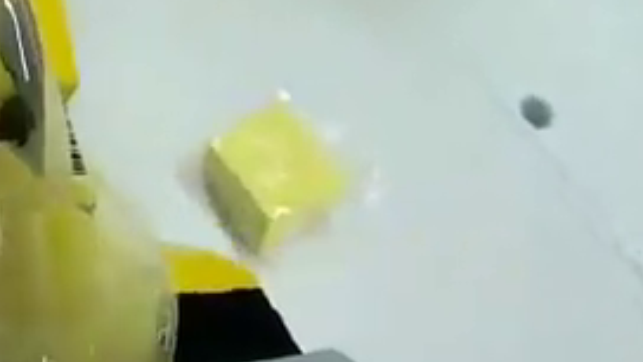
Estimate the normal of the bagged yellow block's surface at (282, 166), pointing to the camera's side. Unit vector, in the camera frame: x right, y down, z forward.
[0.22, -0.55, -0.81]
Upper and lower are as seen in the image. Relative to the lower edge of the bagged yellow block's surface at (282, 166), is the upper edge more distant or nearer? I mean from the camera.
More distant.
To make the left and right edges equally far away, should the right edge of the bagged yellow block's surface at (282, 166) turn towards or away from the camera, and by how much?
Turn it 11 degrees towards the camera.
